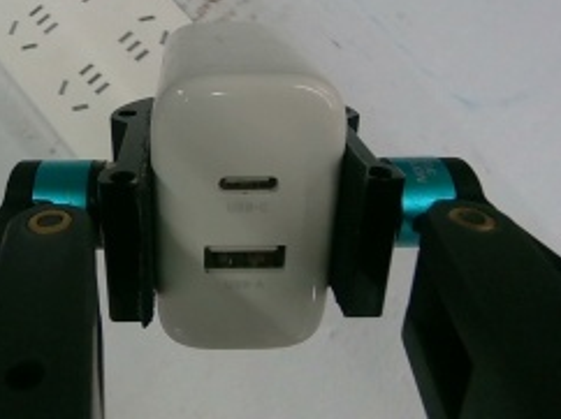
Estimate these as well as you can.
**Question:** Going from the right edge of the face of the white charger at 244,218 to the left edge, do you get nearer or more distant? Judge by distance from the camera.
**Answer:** nearer

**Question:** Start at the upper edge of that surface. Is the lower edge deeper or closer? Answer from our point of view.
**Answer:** deeper

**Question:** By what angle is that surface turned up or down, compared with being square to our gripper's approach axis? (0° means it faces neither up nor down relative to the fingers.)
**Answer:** 0°

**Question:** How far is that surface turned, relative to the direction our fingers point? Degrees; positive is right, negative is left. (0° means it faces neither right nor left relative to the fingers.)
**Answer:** 1

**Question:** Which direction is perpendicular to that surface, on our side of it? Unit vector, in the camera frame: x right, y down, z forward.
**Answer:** (0.20, 0.44, -0.88)

